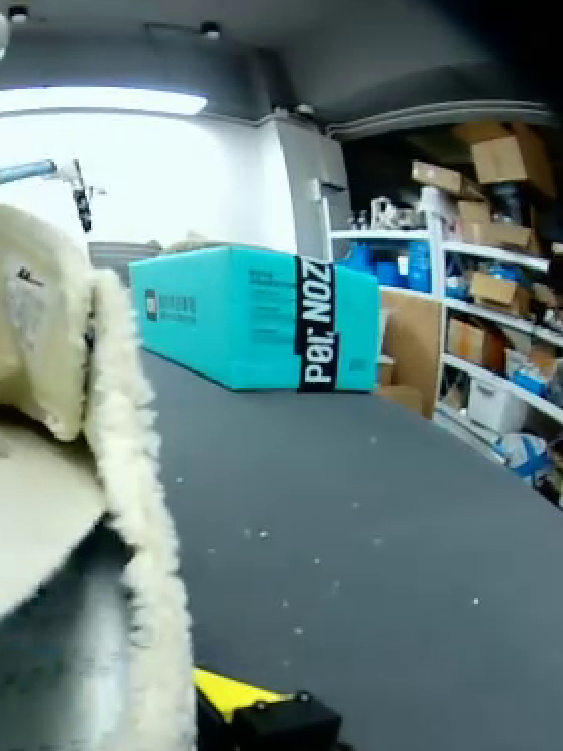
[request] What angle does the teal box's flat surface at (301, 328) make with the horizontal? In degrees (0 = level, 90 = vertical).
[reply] 89 deg.
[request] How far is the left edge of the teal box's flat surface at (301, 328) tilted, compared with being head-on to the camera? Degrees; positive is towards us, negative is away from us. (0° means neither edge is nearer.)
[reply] 38
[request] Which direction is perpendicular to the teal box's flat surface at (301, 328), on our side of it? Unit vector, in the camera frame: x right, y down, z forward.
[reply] x=0.57, y=0.22, z=-0.79
